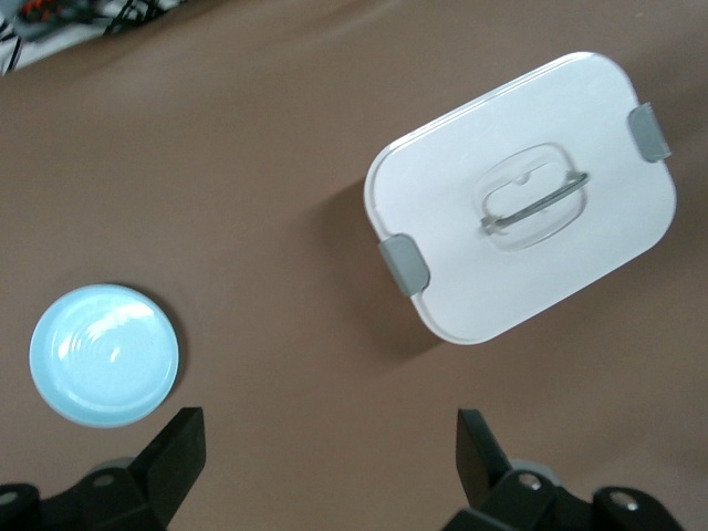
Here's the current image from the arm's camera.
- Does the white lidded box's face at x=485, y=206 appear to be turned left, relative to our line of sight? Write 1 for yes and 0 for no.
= 0
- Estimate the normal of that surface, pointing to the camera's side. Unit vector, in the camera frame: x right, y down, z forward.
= (0.10, 0.05, -0.99)
